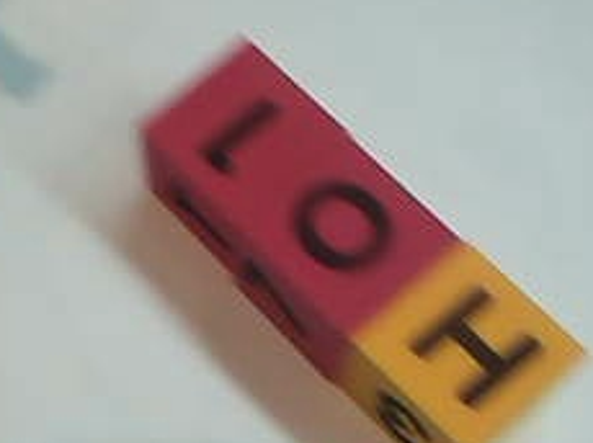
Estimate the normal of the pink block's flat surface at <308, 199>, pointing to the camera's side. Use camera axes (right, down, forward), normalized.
[0.03, -0.35, -0.93]

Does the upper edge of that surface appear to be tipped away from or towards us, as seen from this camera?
Away

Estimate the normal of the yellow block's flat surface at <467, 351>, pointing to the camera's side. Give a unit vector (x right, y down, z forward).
[0.06, -0.36, -0.93]

